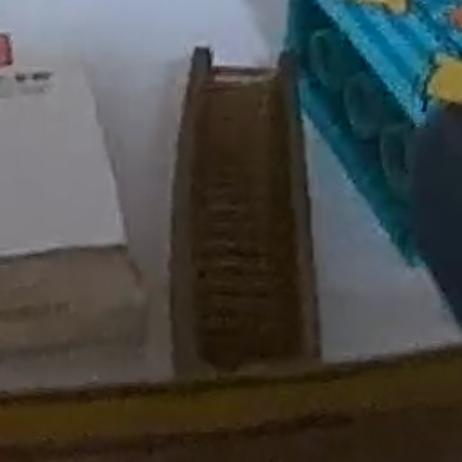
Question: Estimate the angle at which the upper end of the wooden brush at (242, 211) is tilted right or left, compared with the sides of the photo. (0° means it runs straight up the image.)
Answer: Left by 1 deg.

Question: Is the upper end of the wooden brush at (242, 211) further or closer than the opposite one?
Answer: Further.

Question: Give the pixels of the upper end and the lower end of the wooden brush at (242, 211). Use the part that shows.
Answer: (236, 46) and (243, 376)

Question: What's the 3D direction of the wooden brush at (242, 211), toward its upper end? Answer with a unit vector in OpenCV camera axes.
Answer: [-0.02, -0.70, 0.72]

